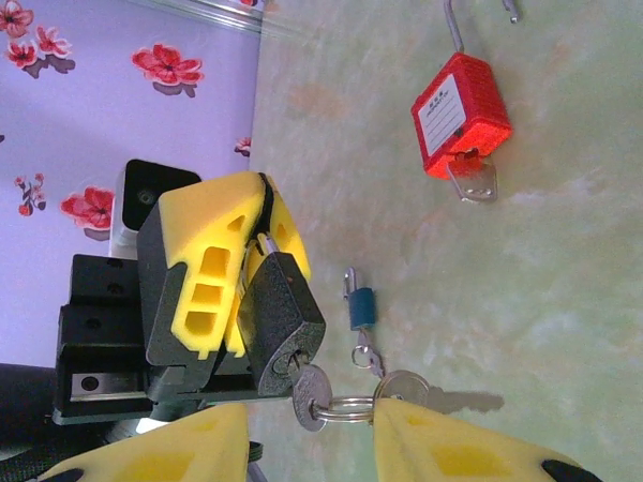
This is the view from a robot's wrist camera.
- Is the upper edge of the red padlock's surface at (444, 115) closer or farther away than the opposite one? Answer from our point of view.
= Farther away
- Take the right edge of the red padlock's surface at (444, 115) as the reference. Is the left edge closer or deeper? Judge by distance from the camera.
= Deeper
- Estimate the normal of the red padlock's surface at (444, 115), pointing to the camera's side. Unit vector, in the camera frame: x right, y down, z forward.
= x=-0.91, y=-0.13, z=-0.39
